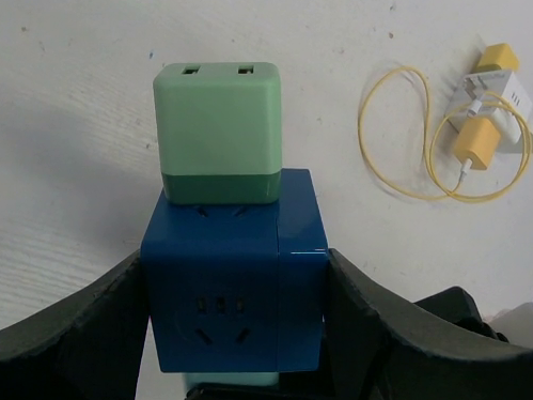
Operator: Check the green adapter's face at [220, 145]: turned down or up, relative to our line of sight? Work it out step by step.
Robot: Normal (right, down, forward): x=0.07, y=0.41, z=-0.91
Result: Down
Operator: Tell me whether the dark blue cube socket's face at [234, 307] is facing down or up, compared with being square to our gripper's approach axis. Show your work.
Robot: Normal (right, down, forward): x=0.06, y=0.42, z=-0.90
Fingers: x=-0.01, y=-0.77, z=0.64
Result: Up
